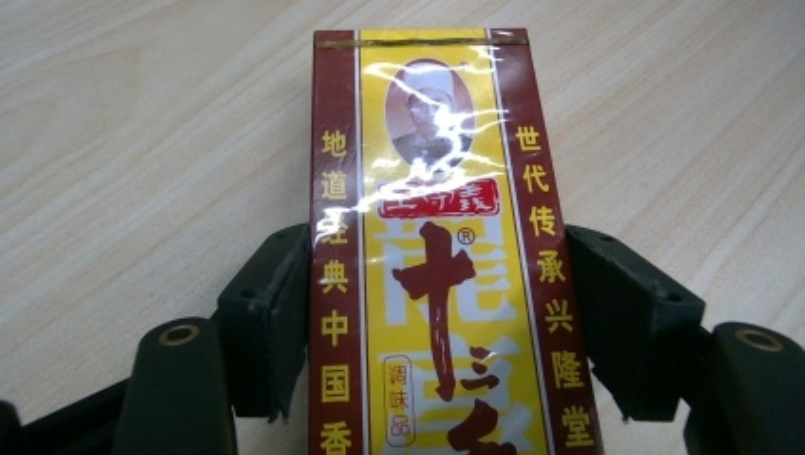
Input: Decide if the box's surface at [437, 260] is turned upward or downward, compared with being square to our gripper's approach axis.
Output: Up
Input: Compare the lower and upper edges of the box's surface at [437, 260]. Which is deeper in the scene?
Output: Upper
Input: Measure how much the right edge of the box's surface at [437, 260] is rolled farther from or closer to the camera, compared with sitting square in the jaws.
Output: 3 deg farther
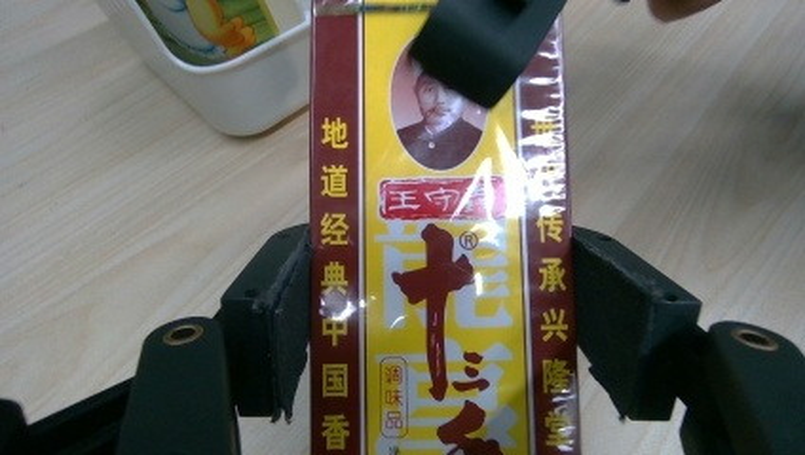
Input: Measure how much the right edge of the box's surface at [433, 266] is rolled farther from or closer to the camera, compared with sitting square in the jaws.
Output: 0 deg
